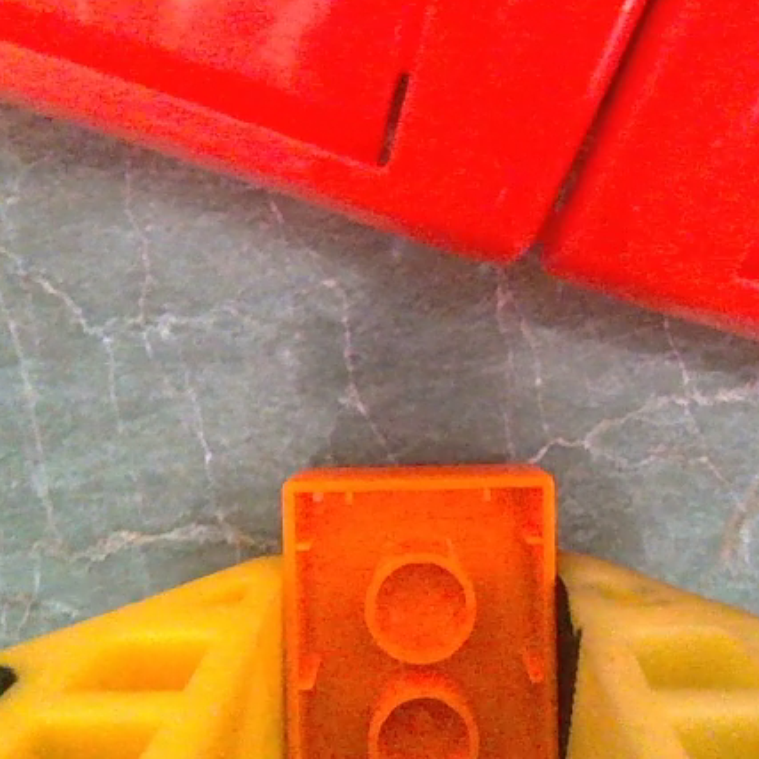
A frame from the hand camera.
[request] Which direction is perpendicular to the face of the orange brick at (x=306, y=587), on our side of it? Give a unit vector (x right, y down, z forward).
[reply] x=-0.06, y=0.00, z=-1.00
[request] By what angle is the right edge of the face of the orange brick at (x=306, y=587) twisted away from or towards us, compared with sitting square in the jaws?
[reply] 2° away
